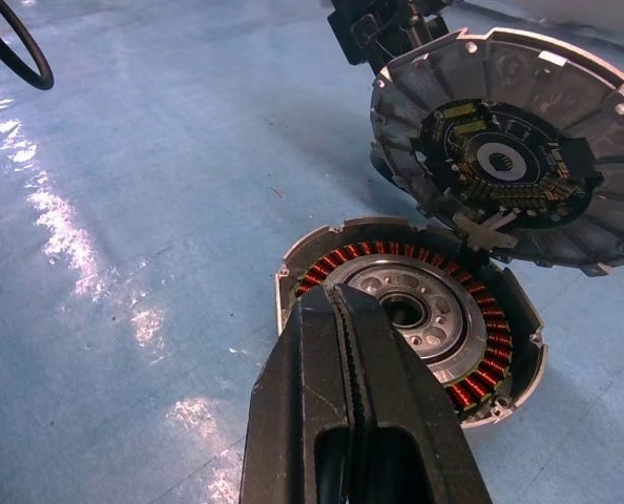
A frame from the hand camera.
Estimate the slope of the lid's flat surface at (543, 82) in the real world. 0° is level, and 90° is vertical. 63 deg.
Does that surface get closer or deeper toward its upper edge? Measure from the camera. Closer.
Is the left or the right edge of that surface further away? Left.
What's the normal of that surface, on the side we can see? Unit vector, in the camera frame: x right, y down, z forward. x=-0.60, y=0.78, z=-0.18
